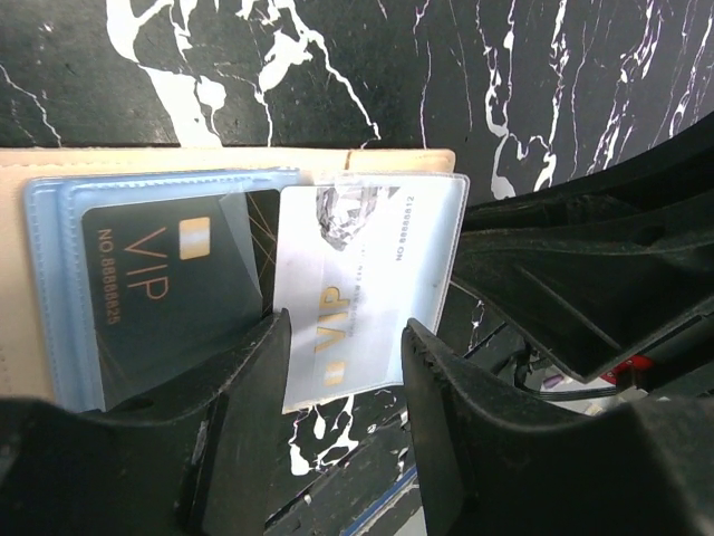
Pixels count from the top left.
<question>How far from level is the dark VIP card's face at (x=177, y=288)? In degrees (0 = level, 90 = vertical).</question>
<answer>3°</answer>
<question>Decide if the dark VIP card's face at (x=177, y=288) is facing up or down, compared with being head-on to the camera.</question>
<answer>Down</answer>
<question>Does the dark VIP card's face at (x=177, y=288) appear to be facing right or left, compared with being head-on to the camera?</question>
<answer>Right</answer>
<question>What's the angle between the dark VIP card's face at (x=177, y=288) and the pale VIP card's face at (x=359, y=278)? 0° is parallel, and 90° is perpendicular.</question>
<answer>12°</answer>
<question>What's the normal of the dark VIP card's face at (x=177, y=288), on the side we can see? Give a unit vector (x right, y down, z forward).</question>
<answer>(0.68, 0.34, -0.65)</answer>
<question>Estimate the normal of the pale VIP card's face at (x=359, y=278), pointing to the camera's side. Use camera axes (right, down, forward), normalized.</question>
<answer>(0.52, 0.42, -0.75)</answer>
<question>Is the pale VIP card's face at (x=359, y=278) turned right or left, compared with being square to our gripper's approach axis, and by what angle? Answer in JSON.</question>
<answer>{"direction": "right", "degrees": 32}</answer>
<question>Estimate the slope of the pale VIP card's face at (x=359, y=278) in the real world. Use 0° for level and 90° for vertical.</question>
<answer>10°</answer>
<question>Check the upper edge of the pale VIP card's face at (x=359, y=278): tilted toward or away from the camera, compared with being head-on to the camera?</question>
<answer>Toward</answer>
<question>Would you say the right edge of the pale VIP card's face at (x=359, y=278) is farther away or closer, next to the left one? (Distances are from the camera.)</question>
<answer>Farther away</answer>
